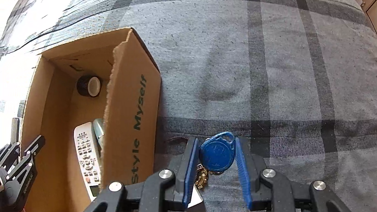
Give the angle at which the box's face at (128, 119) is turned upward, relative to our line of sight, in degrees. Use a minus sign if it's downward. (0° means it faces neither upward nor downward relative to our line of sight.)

-4

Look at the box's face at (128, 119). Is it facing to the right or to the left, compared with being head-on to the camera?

Right

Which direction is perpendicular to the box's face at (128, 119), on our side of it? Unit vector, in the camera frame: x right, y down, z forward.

x=0.98, y=0.01, z=-0.21

